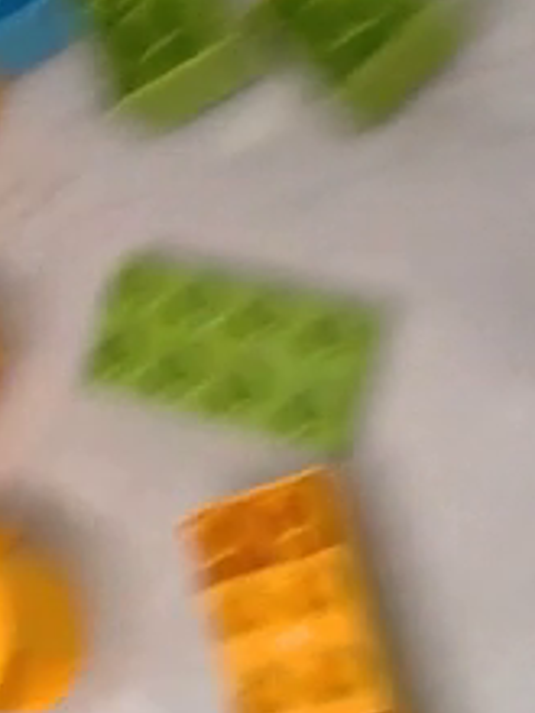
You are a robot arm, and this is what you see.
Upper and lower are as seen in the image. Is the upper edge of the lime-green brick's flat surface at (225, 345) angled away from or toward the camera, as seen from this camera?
Away from the camera.
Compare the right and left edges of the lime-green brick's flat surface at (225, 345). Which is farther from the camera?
The left edge.
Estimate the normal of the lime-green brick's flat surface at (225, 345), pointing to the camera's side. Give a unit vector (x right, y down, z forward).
[-0.37, -0.19, -0.91]
